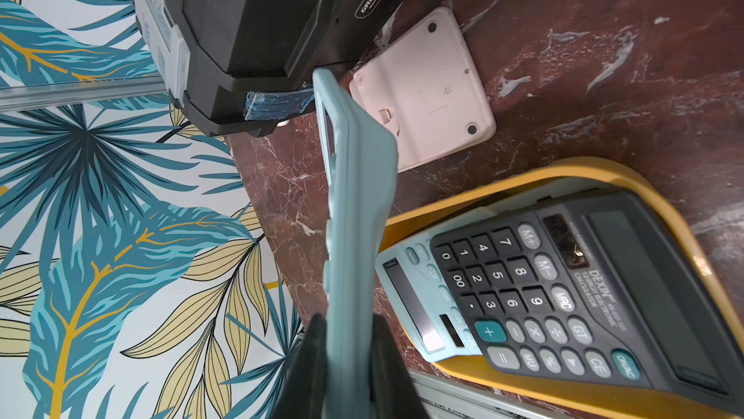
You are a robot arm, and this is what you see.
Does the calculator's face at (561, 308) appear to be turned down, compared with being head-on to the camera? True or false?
True.
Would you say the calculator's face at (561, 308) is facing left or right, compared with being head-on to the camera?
Left.
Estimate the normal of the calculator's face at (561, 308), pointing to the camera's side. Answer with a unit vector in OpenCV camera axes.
x=-0.60, y=0.36, z=-0.71
